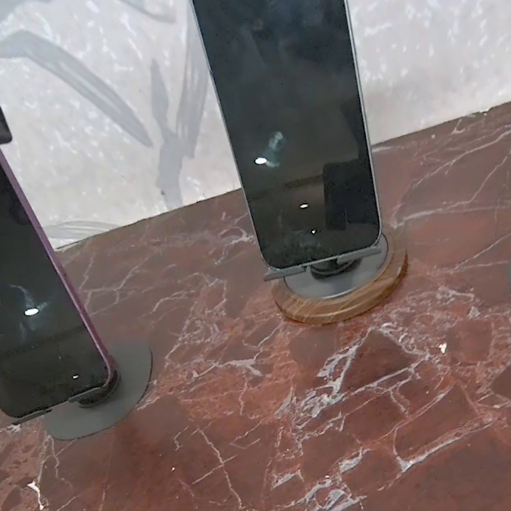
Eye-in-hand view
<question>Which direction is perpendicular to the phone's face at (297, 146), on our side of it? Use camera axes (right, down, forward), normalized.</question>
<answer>[-0.23, 0.23, -0.95]</answer>
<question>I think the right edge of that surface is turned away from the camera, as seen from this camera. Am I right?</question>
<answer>no</answer>
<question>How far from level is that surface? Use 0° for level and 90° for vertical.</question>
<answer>68 deg</answer>
